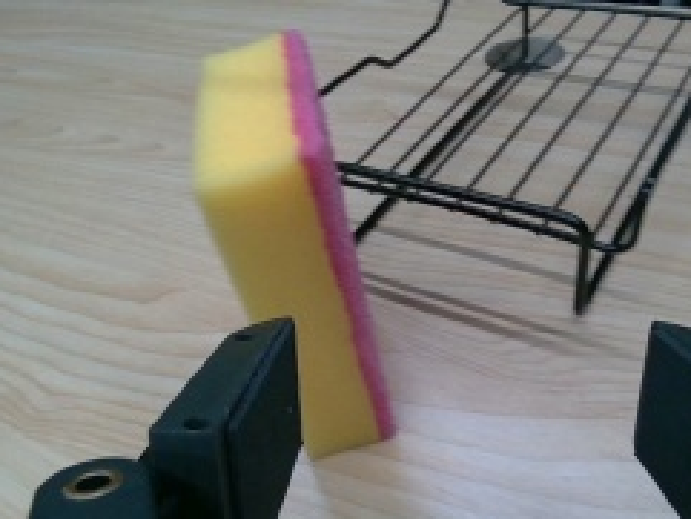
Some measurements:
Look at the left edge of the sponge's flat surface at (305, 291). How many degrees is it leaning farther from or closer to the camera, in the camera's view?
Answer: closer to the camera by 6 degrees
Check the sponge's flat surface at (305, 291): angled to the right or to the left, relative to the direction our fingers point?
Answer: to the right
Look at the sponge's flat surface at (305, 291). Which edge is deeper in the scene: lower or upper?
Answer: the lower edge
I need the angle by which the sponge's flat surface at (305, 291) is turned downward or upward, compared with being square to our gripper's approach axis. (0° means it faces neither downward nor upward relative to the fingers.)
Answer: downward by 29 degrees
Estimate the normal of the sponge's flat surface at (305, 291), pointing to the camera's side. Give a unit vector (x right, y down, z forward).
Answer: (0.13, 0.62, -0.78)
